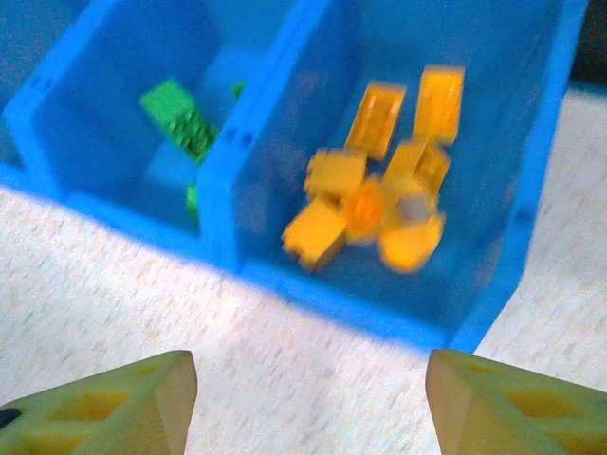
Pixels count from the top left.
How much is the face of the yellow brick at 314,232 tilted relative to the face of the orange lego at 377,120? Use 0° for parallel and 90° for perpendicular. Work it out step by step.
Normal (right, down, forward): x=-0.14, y=-0.35, z=-0.93
Other normal: x=-0.22, y=-0.30, z=-0.93
Result: 6 deg.
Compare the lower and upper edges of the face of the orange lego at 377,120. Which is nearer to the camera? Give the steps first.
Normal (right, down, forward): x=-0.22, y=-0.30, z=-0.93
Result: Lower.
